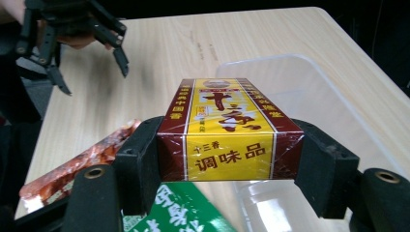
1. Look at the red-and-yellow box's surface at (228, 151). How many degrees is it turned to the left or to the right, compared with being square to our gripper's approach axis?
1° right
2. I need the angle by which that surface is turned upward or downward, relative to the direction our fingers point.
2° up
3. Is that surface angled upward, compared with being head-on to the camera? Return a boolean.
false
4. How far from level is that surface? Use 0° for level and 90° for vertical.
51°
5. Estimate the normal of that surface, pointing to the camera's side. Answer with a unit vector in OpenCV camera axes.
x=0.03, y=0.28, z=-0.96
